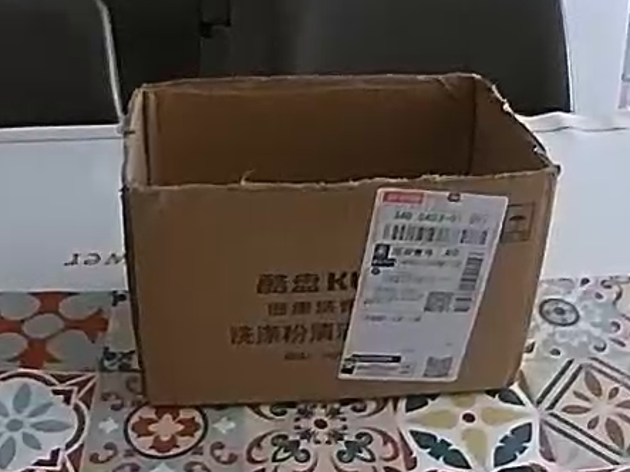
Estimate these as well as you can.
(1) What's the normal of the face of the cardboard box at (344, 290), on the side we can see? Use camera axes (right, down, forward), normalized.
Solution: x=0.13, y=0.52, z=-0.84
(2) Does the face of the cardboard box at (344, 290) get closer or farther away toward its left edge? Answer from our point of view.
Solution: closer
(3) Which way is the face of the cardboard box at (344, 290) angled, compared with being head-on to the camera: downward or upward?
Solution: down
